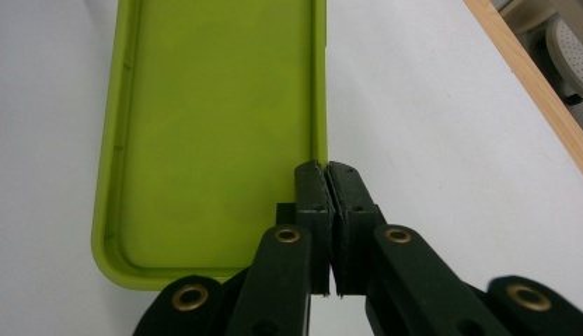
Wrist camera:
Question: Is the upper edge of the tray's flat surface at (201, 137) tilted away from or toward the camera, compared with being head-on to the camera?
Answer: away

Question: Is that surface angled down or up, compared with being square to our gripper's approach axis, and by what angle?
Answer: 27° up

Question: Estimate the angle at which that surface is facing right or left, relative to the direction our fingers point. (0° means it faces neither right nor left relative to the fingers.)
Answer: 3° right

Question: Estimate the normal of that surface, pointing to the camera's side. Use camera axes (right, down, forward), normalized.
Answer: x=0.04, y=-0.16, z=-0.99

